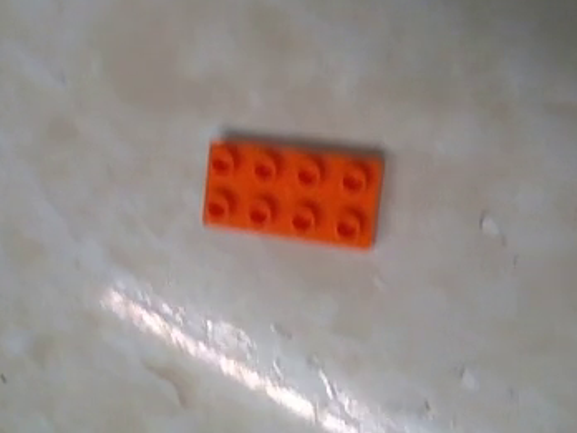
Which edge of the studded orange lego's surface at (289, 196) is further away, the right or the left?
Left.
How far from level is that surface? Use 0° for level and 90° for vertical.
4 deg.
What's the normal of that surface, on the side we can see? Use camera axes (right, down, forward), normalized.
[-0.28, 0.02, -0.96]
